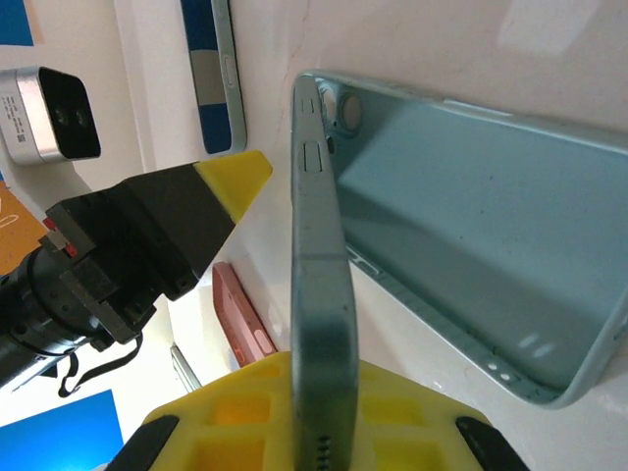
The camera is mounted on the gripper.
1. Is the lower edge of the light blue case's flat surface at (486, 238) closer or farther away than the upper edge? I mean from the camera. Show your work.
Normal (right, down, forward): x=-0.85, y=0.18, z=-0.50
Result: farther away
